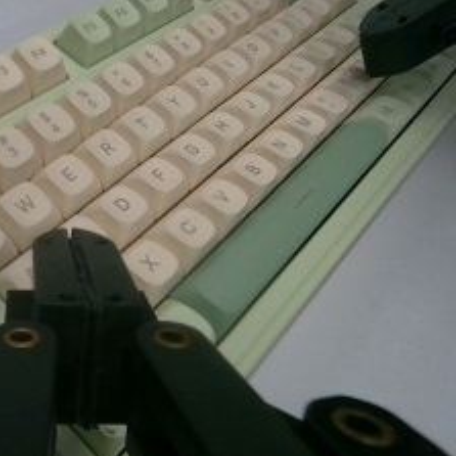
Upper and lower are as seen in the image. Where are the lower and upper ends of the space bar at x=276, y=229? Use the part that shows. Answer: x=192, y=318 and x=377, y=121
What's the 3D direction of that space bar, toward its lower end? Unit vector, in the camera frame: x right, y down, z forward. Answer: x=-0.50, y=0.54, z=-0.68
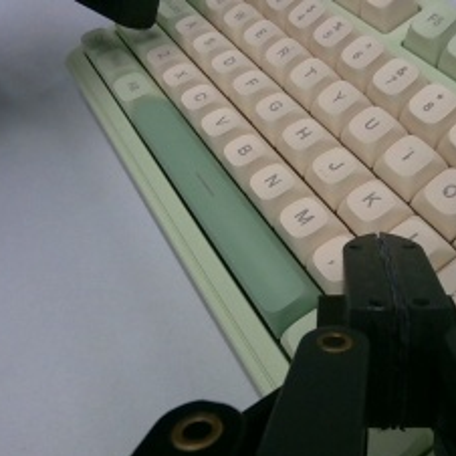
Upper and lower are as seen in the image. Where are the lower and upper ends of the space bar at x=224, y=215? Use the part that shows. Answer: x=299, y=320 and x=141, y=97
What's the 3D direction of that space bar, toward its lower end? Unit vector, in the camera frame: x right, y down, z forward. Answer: x=0.43, y=0.64, z=-0.63
